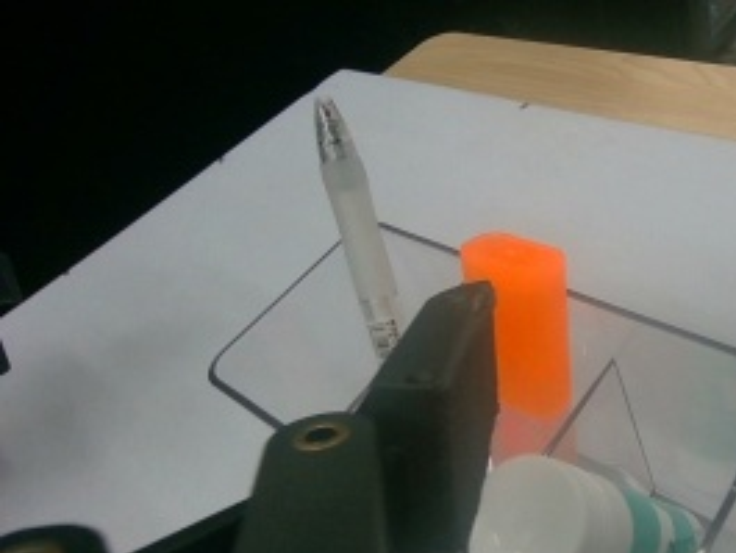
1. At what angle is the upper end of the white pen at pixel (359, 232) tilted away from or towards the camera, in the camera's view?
towards the camera by 6 degrees
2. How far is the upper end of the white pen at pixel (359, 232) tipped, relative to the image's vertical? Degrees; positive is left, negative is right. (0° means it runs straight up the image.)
15
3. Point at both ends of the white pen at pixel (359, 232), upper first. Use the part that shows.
(323, 98) and (393, 354)
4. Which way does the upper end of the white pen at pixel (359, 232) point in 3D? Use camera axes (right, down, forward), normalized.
x=-0.24, y=-0.96, z=-0.17
